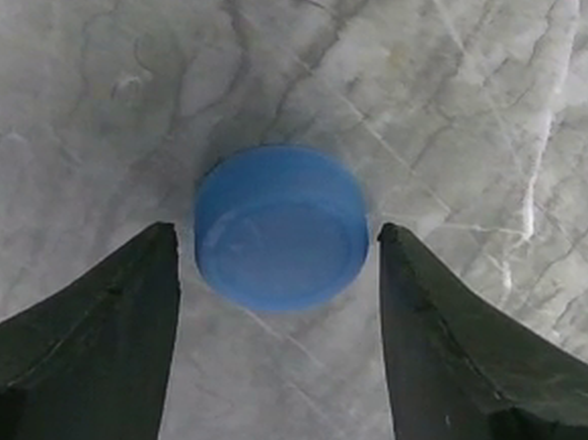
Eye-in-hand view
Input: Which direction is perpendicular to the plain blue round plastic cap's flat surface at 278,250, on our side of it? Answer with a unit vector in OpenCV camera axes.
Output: x=0.08, y=0.62, z=-0.78
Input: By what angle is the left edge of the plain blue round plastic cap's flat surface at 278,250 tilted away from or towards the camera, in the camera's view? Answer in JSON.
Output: {"direction": "towards", "degrees": 5}
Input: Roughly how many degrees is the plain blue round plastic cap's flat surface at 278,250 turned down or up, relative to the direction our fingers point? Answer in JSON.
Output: {"direction": "up", "degrees": 17}
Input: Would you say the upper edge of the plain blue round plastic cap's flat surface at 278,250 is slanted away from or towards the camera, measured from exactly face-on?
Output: Towards.
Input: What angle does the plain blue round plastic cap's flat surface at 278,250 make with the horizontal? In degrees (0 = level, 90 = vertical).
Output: 3°.
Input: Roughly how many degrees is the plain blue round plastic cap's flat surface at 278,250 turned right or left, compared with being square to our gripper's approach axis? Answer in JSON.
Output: {"direction": "right", "degrees": 6}
